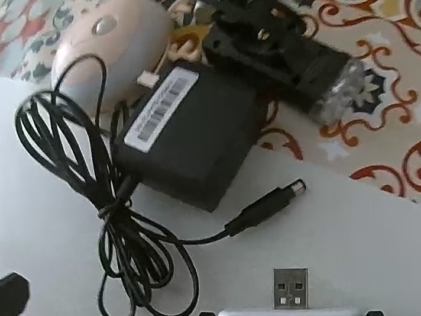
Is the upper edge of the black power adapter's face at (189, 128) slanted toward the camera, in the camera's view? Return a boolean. false
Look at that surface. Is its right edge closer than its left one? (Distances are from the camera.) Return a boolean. true
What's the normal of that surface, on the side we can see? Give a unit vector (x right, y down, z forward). x=-0.14, y=-0.40, z=-0.91
